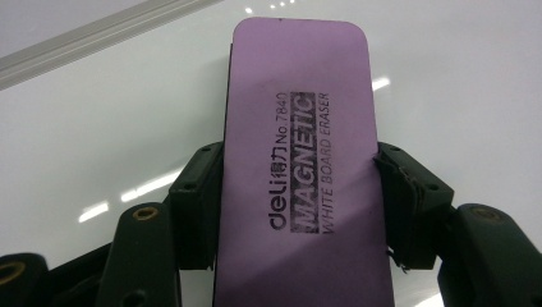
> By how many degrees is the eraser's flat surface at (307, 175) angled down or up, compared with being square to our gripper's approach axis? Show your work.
Normal (right, down, forward): x=0.03, y=-0.30, z=-0.95
Fingers: x=0.00, y=-0.30, z=0.95
Result: Up by 35°
